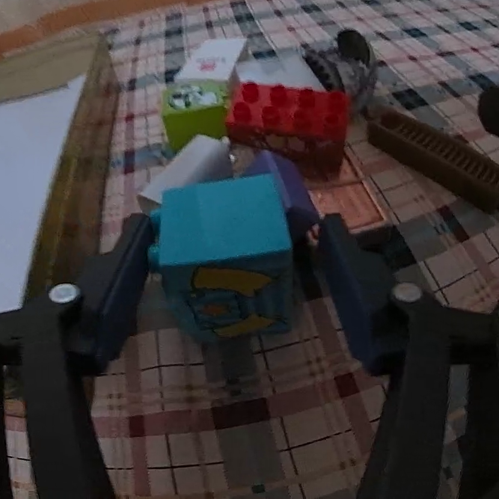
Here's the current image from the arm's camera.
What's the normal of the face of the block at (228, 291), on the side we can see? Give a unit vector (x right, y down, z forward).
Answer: (0.12, 0.80, -0.59)
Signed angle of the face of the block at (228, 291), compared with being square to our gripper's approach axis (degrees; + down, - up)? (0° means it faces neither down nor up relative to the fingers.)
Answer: 19
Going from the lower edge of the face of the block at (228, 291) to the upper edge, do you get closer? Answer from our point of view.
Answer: yes
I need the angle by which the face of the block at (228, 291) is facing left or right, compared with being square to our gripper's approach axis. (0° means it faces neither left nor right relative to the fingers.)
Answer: right by 5 degrees
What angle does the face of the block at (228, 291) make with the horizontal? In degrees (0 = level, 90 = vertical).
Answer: 88 degrees
